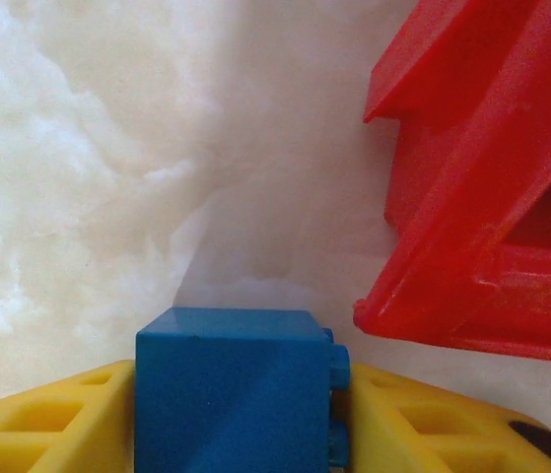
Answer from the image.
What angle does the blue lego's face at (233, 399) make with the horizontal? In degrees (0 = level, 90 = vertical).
1 degree

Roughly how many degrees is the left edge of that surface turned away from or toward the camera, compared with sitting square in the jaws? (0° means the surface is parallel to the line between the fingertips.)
away by 2 degrees

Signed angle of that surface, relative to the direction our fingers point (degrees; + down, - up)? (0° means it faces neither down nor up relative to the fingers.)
-27

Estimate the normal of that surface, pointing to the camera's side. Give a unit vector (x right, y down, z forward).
x=0.06, y=-0.03, z=-1.00

